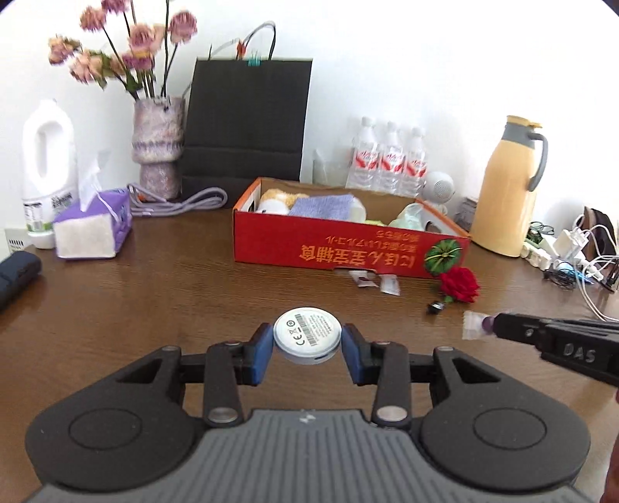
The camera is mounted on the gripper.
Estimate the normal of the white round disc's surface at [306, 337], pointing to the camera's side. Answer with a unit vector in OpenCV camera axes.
x=-0.04, y=-0.83, z=-0.56
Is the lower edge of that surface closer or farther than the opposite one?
closer
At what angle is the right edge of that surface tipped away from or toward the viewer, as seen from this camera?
4° toward
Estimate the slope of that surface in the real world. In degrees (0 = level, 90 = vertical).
13°
